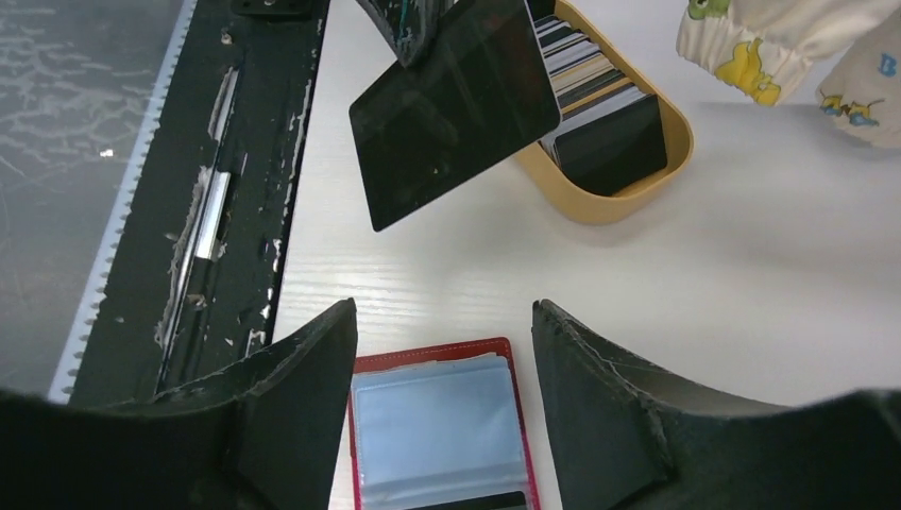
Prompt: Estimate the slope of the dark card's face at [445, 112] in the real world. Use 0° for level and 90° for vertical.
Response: 45°.

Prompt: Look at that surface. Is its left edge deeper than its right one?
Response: Yes.

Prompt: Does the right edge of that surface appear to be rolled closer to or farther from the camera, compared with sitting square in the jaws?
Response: Closer.

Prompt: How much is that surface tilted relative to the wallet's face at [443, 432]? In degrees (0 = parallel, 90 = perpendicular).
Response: 44°.

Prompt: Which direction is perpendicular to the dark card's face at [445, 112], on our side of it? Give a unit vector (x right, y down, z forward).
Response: (-0.65, -0.01, -0.76)

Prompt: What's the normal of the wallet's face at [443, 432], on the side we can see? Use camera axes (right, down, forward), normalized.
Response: (0.00, -0.37, -0.93)

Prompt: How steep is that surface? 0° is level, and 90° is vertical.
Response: 1°.

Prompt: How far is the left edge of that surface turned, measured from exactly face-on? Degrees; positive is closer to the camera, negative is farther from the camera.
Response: -1

